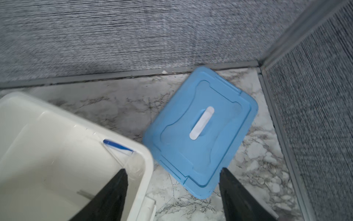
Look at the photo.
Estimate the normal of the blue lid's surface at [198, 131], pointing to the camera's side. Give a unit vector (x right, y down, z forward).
(0.03, -0.28, -0.96)
